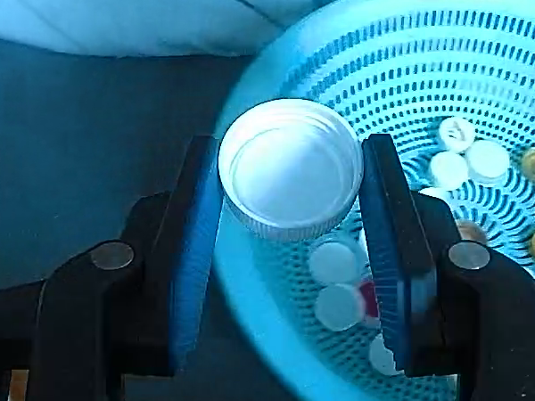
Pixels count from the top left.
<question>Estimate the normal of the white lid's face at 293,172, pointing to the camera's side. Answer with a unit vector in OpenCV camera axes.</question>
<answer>x=-0.05, y=-0.30, z=-0.95</answer>
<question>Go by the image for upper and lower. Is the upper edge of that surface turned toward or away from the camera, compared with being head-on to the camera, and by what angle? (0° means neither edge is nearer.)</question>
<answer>20 deg away</answer>
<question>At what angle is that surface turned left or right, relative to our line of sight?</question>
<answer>1 deg left</answer>
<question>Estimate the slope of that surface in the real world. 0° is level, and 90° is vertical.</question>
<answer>17 deg</answer>
